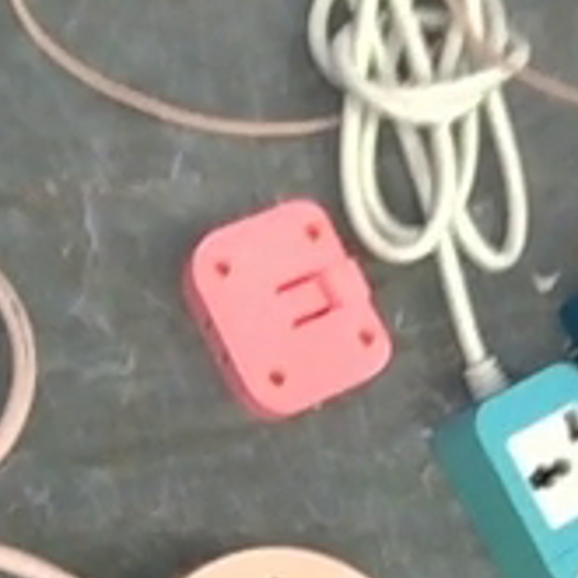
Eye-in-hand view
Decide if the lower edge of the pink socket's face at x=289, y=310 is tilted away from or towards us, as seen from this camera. Towards
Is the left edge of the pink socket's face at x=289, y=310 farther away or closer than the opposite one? Closer
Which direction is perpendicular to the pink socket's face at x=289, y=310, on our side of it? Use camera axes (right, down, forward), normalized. [0.34, -0.30, -0.89]
